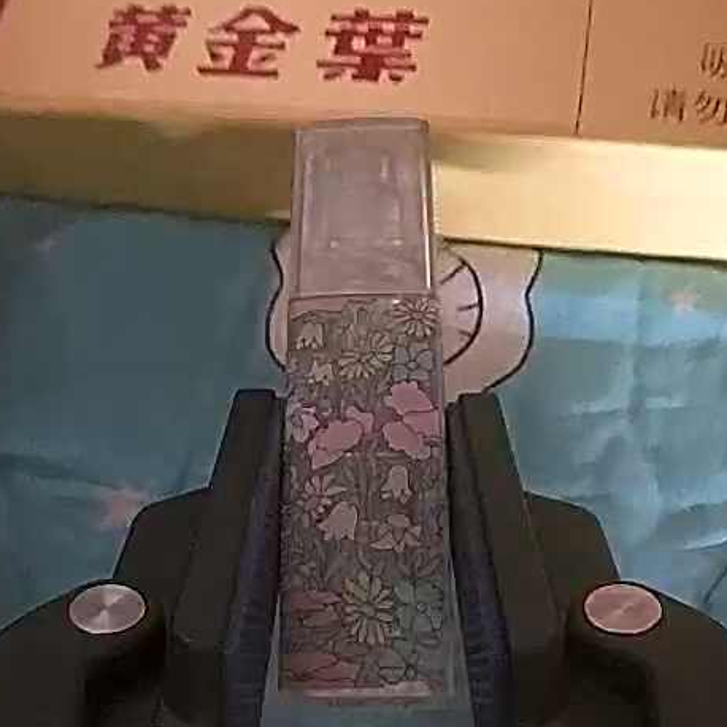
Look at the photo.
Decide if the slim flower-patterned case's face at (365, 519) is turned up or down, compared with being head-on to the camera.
Up
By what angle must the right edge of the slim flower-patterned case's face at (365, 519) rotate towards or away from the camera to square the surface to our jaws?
Turn it away from the camera by 6°
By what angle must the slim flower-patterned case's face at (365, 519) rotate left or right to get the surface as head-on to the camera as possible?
Turn it right by 7°
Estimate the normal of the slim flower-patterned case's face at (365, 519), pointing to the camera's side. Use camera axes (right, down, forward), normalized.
x=-0.11, y=-0.39, z=-0.92
